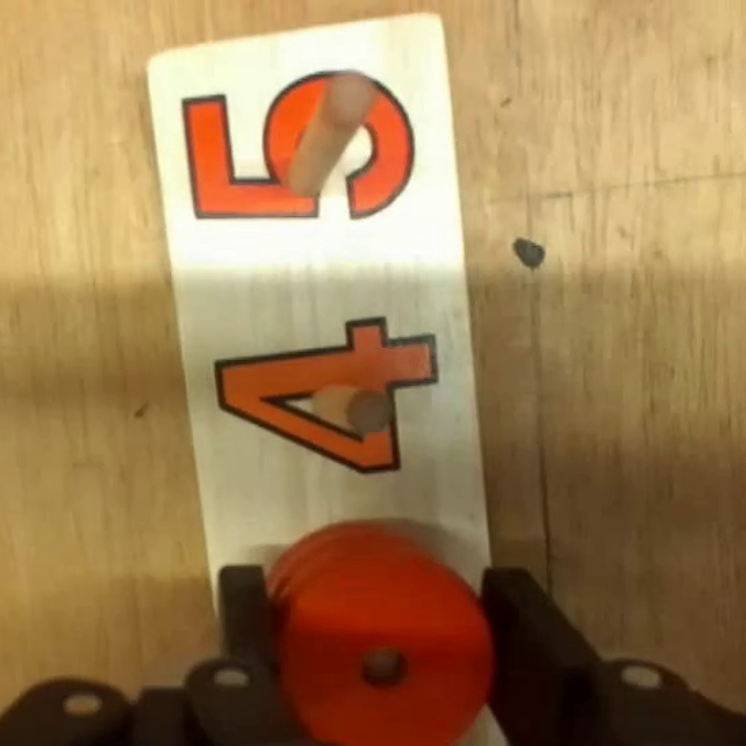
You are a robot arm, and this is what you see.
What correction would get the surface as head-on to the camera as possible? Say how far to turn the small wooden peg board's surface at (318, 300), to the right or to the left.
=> Turn it left by 6°.
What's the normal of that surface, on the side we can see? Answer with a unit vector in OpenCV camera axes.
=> (0.15, 0.02, -0.99)
